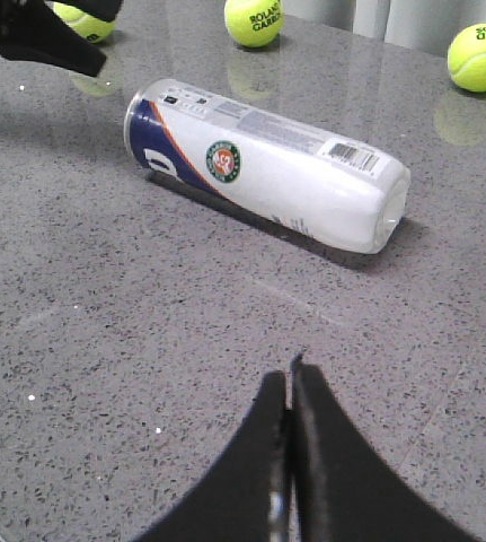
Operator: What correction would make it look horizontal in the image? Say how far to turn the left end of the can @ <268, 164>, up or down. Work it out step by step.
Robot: Ends: left <129, 105>; right <401, 220>
Result: Turn it down by 23 degrees
